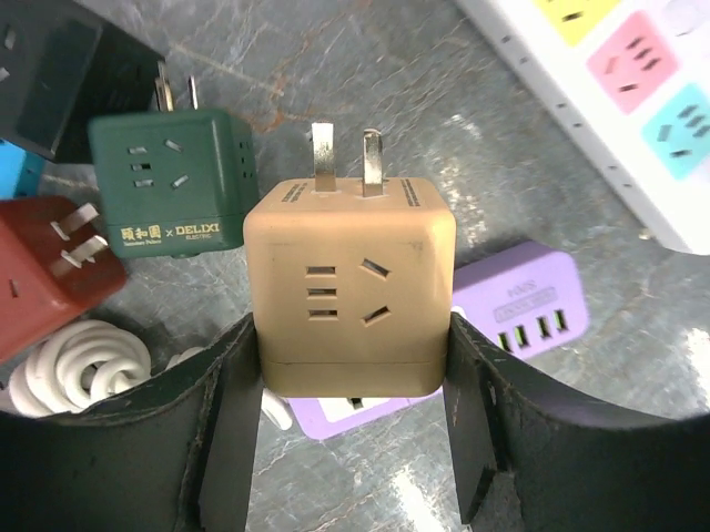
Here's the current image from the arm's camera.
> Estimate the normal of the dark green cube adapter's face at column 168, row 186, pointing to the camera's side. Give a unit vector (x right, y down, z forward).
[0.05, 0.20, -0.98]
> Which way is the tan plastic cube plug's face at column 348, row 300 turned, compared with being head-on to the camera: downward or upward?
down
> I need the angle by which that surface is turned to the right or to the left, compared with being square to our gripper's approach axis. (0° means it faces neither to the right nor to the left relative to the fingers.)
0°
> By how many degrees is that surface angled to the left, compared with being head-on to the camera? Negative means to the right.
1
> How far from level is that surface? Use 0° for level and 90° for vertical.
9°
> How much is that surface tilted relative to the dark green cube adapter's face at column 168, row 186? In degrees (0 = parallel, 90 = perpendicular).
10°
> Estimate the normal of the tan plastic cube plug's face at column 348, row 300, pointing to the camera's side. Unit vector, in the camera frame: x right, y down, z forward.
[-0.01, 0.36, -0.93]
